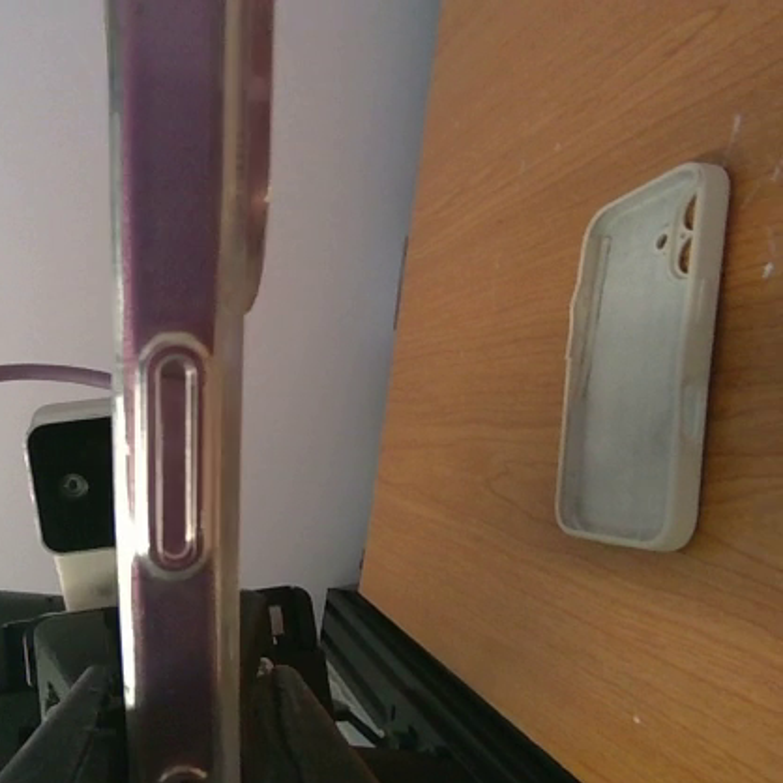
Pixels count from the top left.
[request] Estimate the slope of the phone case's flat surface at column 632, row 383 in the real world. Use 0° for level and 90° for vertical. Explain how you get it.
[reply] Normal (right, down, forward): x=-0.94, y=-0.16, z=-0.31
Up: x=-0.93, y=-0.13, z=-0.34
Result: 2 degrees
